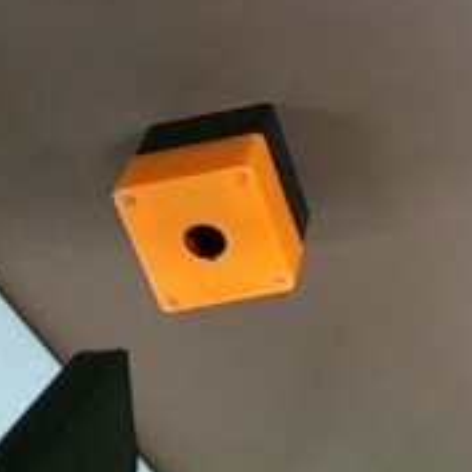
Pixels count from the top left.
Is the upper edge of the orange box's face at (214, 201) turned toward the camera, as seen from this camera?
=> Yes
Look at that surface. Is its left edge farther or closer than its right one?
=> Farther
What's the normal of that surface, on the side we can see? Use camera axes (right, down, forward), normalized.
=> (-0.18, 0.59, -0.78)
